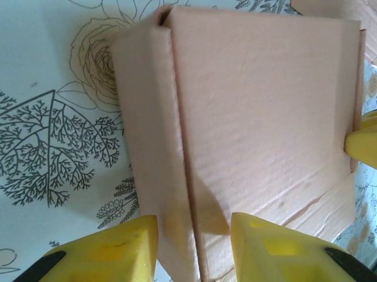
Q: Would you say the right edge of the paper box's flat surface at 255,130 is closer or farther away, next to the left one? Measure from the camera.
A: farther away
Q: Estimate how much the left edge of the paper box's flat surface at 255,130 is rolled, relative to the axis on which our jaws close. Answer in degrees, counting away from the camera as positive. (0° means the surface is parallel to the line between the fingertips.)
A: -36
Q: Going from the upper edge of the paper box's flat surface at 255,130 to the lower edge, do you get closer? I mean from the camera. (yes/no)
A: no
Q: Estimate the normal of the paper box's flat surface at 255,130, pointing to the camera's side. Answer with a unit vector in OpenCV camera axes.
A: [0.57, 0.12, -0.81]
